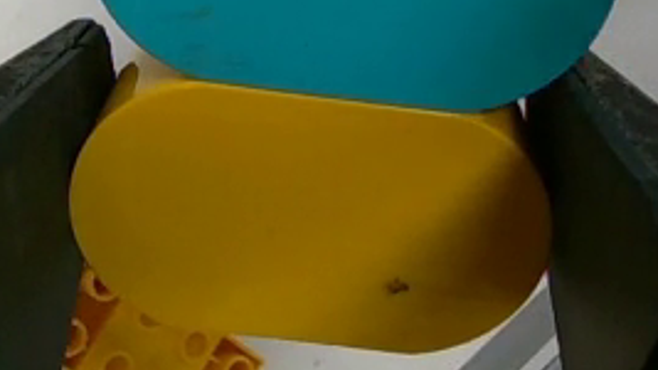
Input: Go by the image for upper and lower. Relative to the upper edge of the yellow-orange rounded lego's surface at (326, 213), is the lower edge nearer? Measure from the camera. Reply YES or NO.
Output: NO
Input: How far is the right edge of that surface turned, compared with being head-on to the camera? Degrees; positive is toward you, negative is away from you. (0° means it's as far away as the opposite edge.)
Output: 2
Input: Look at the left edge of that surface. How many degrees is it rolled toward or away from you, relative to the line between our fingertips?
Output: 0°
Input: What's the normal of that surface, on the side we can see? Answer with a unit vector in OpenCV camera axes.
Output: x=-0.03, y=0.58, z=-0.81
